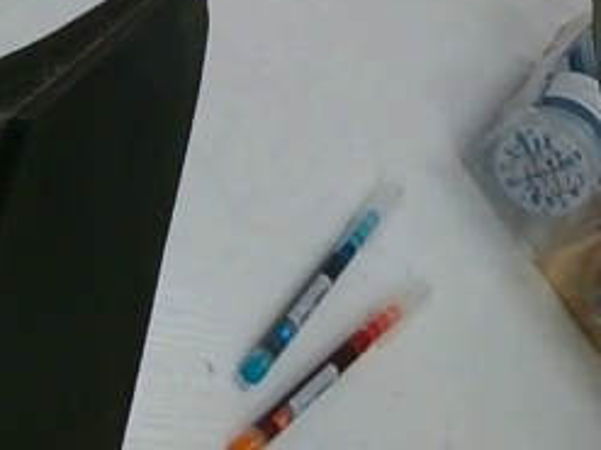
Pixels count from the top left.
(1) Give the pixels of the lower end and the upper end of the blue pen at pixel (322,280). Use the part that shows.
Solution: (242,384) and (396,185)
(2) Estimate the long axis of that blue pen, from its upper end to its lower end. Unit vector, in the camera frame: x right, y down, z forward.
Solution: x=-0.48, y=0.52, z=-0.71
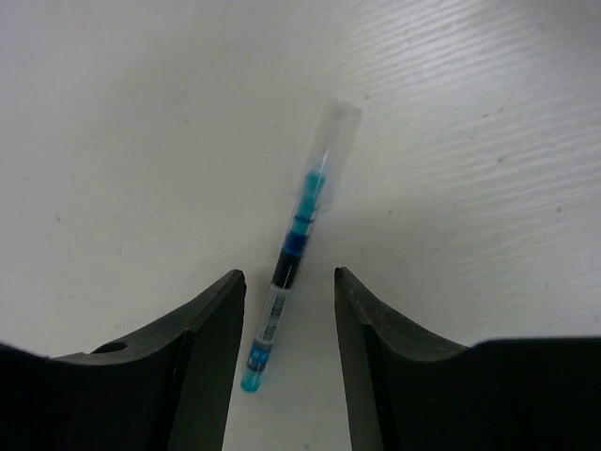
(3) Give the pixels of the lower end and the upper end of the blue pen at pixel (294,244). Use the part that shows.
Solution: (247,391) and (340,102)
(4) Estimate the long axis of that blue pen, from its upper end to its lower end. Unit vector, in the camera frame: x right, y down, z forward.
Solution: x=-0.30, y=0.93, z=0.23
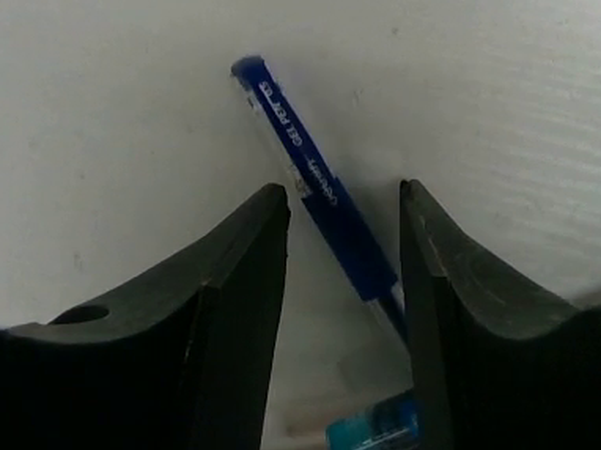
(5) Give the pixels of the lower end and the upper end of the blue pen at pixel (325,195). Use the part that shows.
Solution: (408,338) and (246,56)
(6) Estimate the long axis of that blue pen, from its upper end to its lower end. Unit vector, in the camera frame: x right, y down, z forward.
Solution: x=0.50, y=0.86, z=0.11
